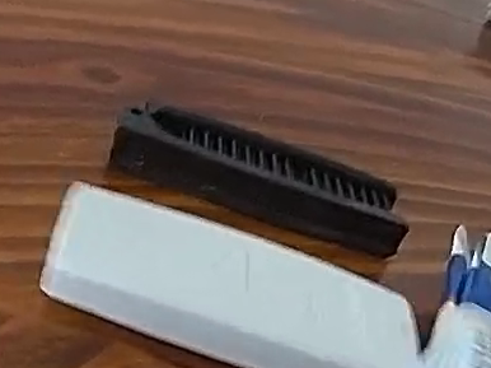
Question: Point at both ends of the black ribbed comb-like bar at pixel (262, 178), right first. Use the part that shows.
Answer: (406, 236) and (114, 128)

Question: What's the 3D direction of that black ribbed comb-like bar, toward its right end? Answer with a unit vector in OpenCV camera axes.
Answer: x=0.93, y=0.31, z=0.19

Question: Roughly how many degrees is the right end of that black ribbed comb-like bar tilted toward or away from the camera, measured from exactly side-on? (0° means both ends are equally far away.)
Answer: 12 degrees away.

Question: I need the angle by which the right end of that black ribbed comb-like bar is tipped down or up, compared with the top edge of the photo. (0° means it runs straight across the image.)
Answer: 20 degrees down.

